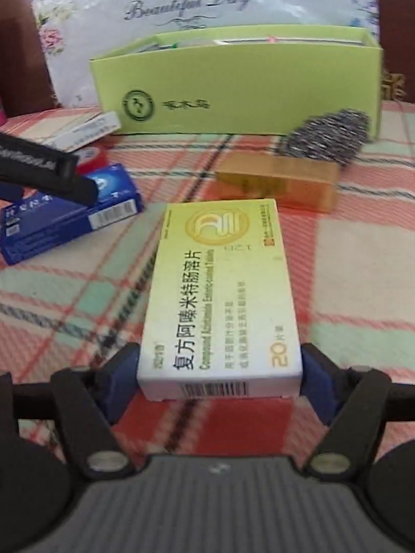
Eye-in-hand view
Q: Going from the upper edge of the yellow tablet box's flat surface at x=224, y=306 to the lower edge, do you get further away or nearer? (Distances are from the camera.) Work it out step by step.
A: Normal (right, down, forward): (-0.07, -0.71, -0.70)
Result: Nearer.
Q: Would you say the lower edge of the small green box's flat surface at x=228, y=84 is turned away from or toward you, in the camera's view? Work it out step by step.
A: Normal (right, down, forward): (-0.30, 0.71, -0.64)
Result: Away.
